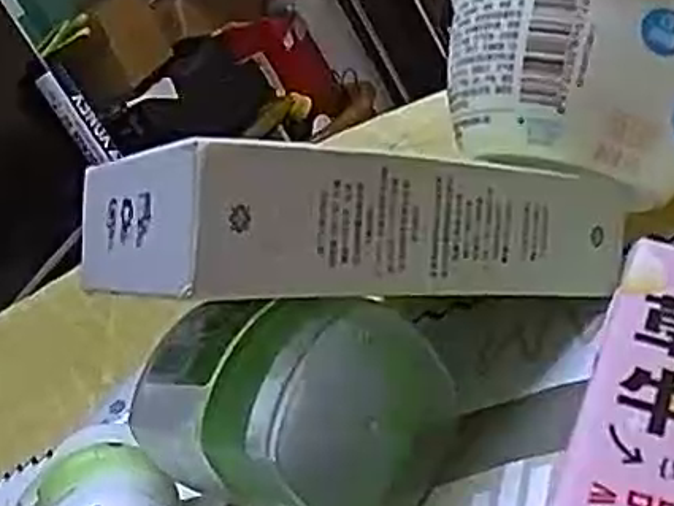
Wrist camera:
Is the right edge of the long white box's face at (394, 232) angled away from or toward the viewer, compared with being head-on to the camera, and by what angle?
away by 32°

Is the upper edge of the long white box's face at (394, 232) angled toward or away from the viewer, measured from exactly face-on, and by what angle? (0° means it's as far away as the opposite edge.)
toward by 5°

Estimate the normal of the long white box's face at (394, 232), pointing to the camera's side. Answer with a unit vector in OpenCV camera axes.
[0.47, 0.08, -0.88]

